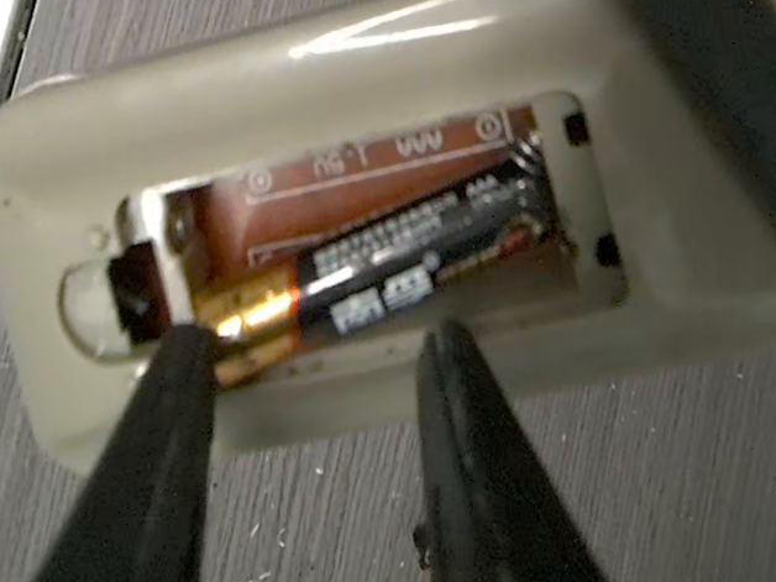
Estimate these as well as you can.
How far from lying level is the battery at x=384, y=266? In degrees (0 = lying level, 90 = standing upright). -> 10°.
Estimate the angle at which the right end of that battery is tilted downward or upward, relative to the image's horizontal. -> 25° up.
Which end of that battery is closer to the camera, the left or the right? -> Right.
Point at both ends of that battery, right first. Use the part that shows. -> x=554, y=184 and x=205, y=350
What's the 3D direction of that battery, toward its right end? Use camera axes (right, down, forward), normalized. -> x=0.91, y=-0.38, z=-0.16
